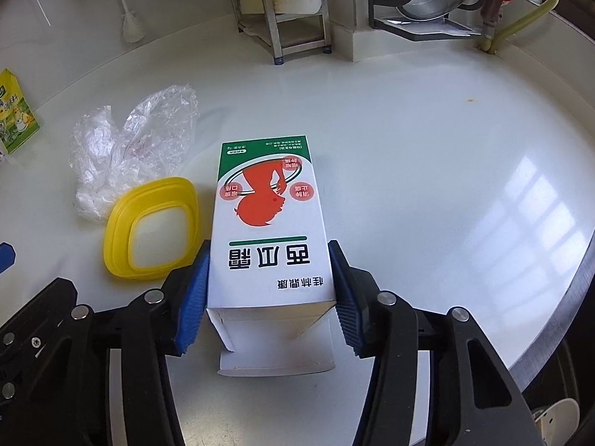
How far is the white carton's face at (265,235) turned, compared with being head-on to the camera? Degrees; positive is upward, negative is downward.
30
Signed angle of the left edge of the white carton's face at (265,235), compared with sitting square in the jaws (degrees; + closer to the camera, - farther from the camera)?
-5
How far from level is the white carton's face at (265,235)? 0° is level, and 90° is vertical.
4 degrees
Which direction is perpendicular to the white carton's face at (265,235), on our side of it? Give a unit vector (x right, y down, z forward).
(0.00, -0.53, -0.85)
